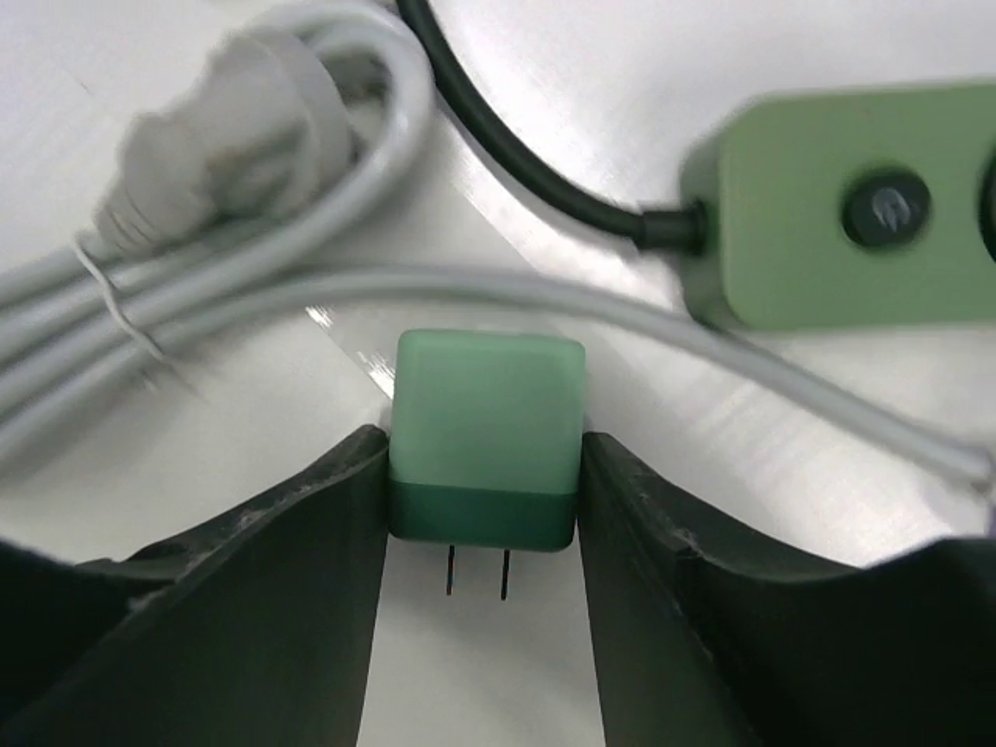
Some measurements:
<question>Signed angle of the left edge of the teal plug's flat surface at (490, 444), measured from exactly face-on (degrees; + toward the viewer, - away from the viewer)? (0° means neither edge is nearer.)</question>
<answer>-2</answer>
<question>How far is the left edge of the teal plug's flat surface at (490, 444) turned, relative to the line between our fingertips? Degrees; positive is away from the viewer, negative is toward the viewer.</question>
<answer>2</answer>
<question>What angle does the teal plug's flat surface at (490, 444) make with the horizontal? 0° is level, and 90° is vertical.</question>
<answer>7°</answer>
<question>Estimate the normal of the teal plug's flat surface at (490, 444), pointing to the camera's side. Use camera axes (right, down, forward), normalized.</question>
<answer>[-0.02, 0.00, -1.00]</answer>
